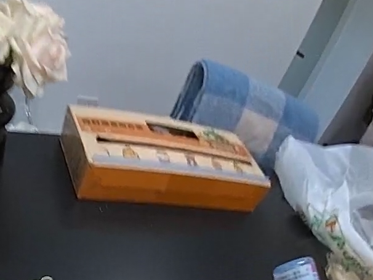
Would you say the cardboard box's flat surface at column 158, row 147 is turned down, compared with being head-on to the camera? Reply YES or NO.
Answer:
NO
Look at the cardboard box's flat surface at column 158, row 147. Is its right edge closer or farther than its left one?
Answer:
Farther.
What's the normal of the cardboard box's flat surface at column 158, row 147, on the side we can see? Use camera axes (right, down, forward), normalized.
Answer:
[0.44, -0.76, -0.47]
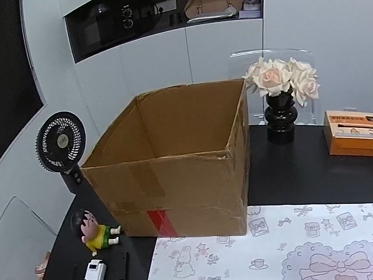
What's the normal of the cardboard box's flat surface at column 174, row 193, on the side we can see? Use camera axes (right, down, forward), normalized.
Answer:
[-0.22, 0.60, -0.77]
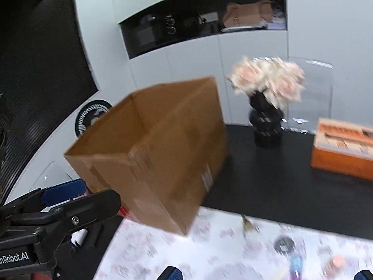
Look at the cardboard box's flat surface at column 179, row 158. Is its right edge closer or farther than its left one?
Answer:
Farther.
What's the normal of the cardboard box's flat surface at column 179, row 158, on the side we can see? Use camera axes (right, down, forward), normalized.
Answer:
[0.80, 0.04, -0.60]
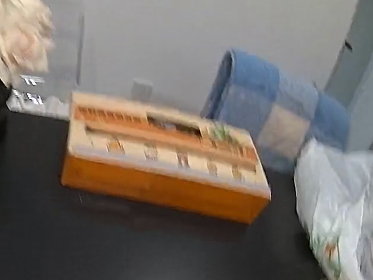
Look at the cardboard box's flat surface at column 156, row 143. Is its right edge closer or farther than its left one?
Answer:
Farther.
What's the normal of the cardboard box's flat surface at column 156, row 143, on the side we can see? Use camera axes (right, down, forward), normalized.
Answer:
[0.39, -0.71, -0.58]
